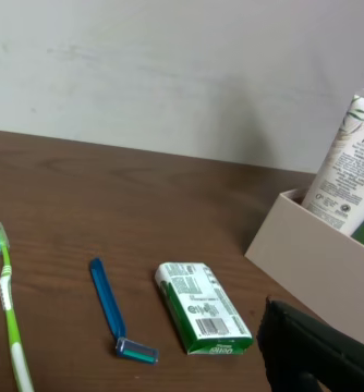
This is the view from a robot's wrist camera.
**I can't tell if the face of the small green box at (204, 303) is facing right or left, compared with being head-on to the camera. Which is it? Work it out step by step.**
Normal (right, down, forward): x=0.32, y=-0.82, z=-0.47
Result: right

